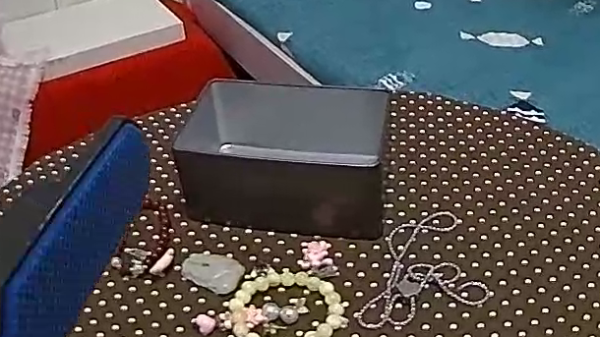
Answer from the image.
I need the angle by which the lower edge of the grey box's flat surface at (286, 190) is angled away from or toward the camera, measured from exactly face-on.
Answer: 42° away
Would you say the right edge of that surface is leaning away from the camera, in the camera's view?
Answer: no
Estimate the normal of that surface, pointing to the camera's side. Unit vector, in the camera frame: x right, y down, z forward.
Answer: x=-0.21, y=0.63, z=-0.75
